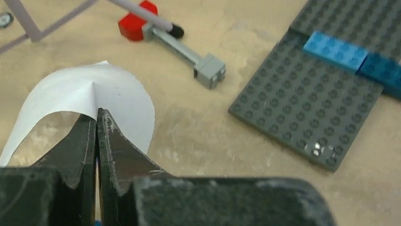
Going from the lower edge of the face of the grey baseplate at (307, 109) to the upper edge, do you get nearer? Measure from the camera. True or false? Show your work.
Normal (right, down, forward): [0.02, -0.42, -0.91]
Result: false
